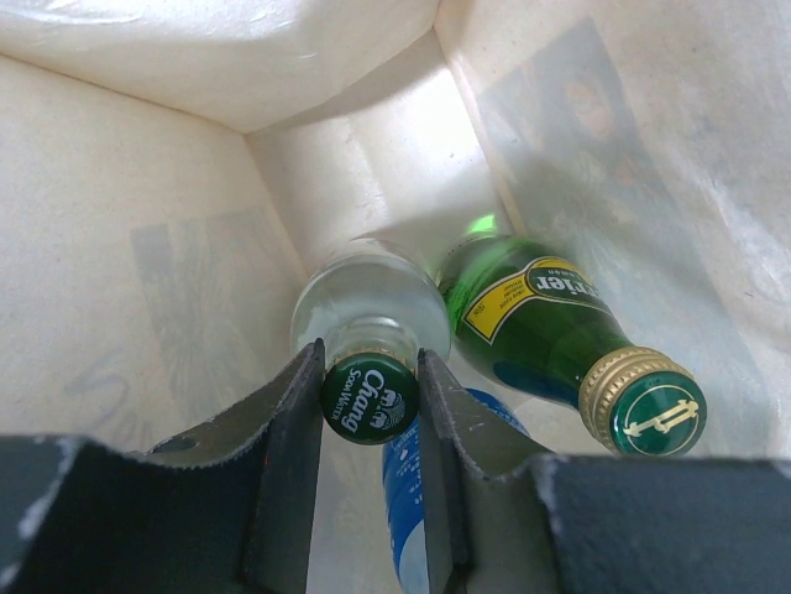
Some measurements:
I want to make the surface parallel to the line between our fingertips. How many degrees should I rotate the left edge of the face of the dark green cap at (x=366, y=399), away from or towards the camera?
turn it away from the camera by 2 degrees

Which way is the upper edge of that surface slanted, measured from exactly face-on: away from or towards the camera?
towards

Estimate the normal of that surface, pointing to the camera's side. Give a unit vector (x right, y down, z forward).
(0.02, 0.19, -0.98)

